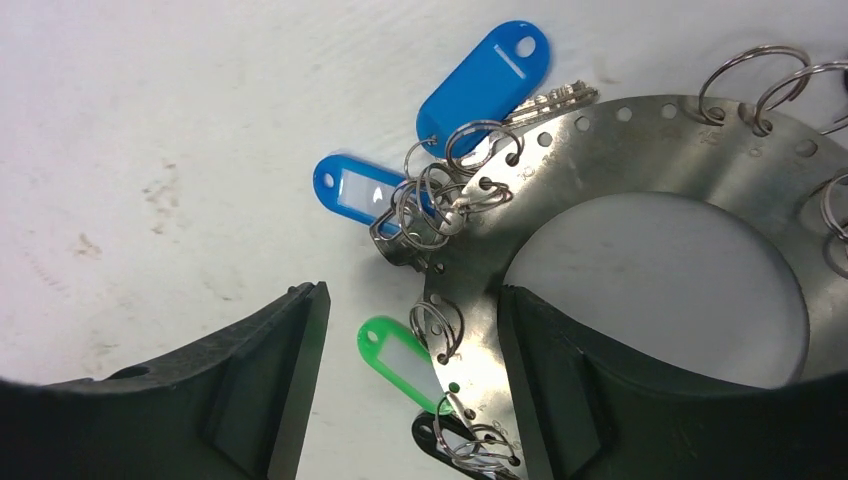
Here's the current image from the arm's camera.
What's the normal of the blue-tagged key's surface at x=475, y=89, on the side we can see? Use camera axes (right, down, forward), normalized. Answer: [-0.39, 0.15, -0.91]
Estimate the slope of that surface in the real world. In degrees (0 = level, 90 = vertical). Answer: 6°
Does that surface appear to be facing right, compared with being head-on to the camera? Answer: No
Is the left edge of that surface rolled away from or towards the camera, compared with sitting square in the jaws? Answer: Away from the camera
